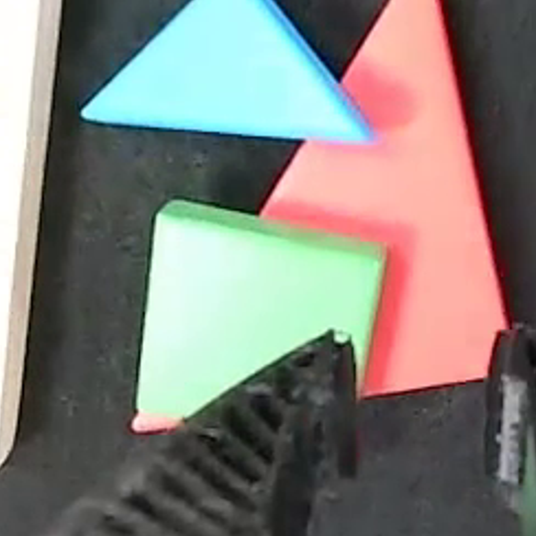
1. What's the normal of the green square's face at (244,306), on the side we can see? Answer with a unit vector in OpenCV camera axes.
(-0.22, 0.35, -0.91)
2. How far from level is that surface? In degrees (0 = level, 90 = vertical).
3 degrees
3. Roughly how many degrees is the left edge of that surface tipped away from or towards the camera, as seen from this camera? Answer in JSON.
{"direction": "away", "degrees": 15}
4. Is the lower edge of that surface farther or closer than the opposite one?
farther
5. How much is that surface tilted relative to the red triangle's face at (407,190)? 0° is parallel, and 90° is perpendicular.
1 degree
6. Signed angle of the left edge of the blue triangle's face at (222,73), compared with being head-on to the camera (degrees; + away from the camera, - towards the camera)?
18
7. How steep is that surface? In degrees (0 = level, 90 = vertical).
5 degrees
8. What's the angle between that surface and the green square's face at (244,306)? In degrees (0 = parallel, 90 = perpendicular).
3 degrees
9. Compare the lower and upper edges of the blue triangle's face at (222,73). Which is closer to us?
upper
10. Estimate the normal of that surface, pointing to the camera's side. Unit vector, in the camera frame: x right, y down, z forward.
(-0.26, 0.37, -0.89)
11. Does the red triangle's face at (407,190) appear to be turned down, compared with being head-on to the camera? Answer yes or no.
yes
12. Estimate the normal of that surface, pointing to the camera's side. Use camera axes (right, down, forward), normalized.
(-0.21, 0.36, -0.91)
